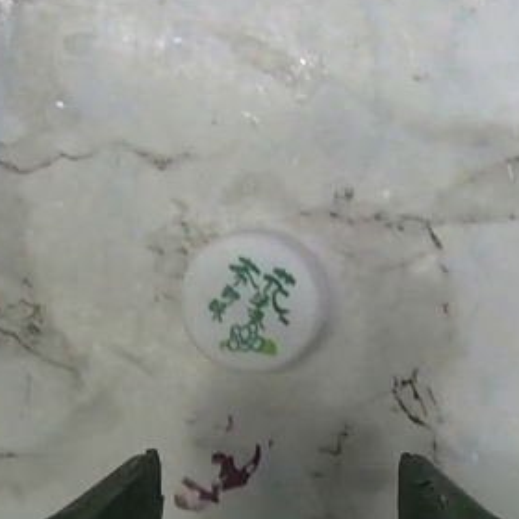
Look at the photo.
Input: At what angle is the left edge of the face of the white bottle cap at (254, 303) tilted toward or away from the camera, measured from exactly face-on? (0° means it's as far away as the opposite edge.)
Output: Away by 11 degrees.
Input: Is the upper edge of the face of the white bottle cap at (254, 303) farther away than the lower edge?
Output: No.
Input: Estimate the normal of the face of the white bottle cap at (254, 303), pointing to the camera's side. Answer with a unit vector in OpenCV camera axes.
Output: x=-0.18, y=0.09, z=-0.98
